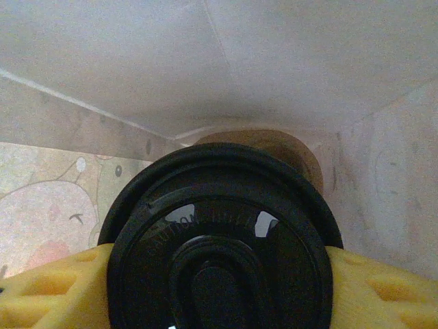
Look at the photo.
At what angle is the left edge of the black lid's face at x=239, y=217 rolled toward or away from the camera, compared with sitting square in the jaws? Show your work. Normal (right, down, forward): [-0.02, 0.08, -1.00]
Line between the fingertips: [1.00, 0.01, 0.00]
Result: 1° away
